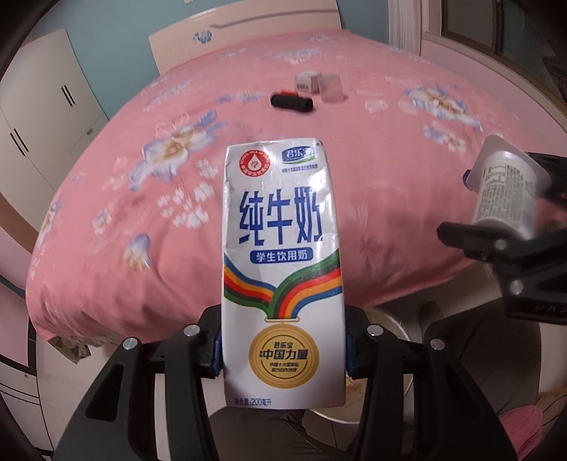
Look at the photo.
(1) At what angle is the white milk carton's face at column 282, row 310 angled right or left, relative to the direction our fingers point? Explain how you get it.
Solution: Normal (right, down, forward): x=-0.07, y=-0.32, z=-0.95
Fingers: x=0.00, y=-0.24, z=0.97
Result: left by 5°
